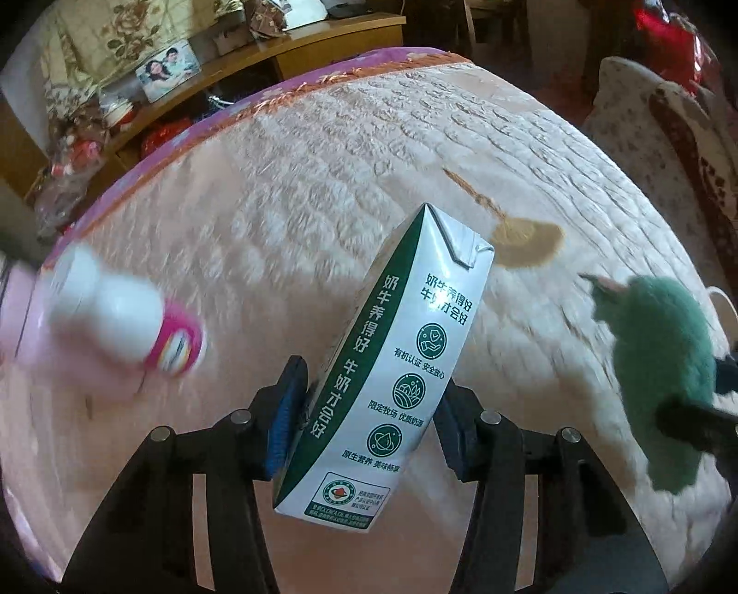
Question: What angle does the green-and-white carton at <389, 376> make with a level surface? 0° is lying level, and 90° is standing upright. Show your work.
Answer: Ends: lower <311, 529>; upper <455, 214>
Axis, upper to lower (right, down, forward): [-0.41, 0.88, -0.24]
Up: [-0.13, -0.42, -0.90]
Result: 5°

